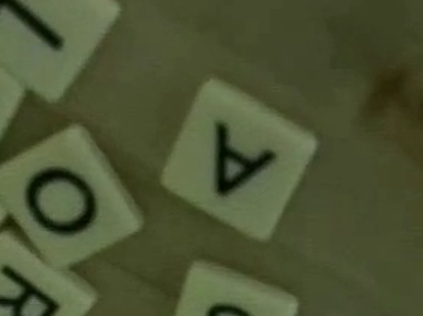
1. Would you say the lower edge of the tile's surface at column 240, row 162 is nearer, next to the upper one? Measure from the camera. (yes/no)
no
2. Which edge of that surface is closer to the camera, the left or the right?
the right edge
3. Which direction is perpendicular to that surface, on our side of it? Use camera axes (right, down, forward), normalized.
(-0.30, 0.33, -0.90)
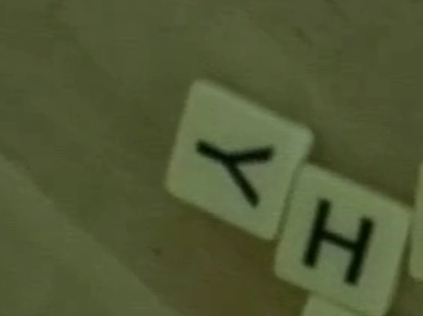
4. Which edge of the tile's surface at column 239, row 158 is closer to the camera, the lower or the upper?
the upper edge
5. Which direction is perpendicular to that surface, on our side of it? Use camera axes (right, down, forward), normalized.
(-0.51, 0.12, -0.85)
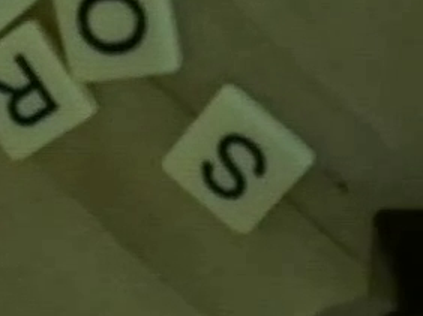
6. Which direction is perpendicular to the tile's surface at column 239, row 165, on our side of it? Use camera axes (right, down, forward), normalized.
(-0.32, 0.39, -0.86)
